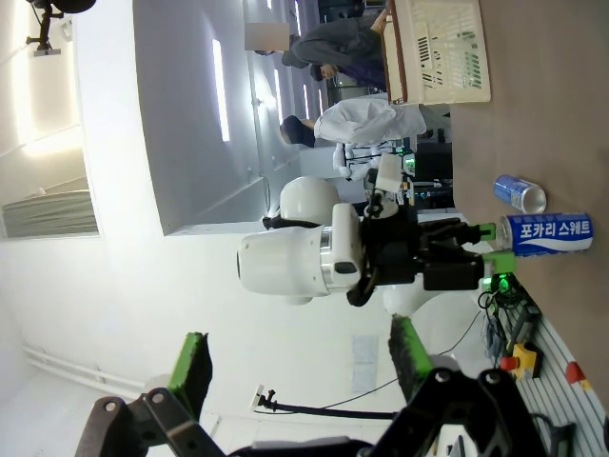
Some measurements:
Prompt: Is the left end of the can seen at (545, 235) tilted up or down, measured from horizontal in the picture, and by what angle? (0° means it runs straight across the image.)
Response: down by 3 deg

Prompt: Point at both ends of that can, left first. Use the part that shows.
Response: (497, 237) and (593, 232)

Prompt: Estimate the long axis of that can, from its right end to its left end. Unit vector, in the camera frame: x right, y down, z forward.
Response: x=-0.98, y=0.05, z=0.20

